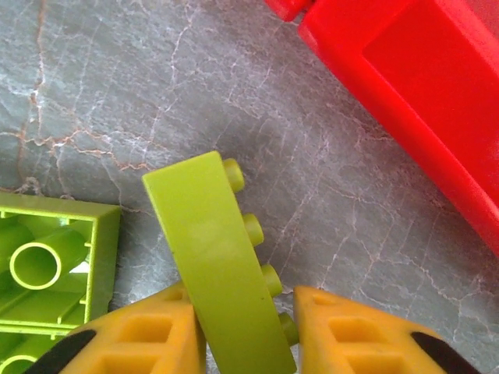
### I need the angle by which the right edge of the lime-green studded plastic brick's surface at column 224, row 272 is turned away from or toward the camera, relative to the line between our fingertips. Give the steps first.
Normal (right, down, forward): [0.19, 0.09, -0.98]
Line between the fingertips: [1.00, 0.00, -0.01]
Result: 11 degrees away

